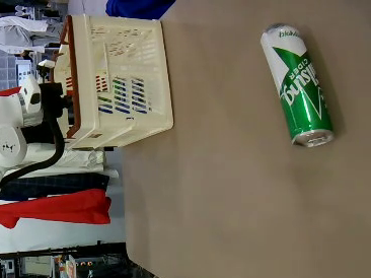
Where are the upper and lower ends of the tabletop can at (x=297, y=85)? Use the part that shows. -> (x=272, y=26) and (x=317, y=145)
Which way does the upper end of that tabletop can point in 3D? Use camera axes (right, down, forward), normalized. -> [-0.20, -0.93, 0.32]
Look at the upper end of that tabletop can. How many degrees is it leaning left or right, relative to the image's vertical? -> Left by 20°.
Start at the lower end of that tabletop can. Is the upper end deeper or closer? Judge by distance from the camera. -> Deeper.
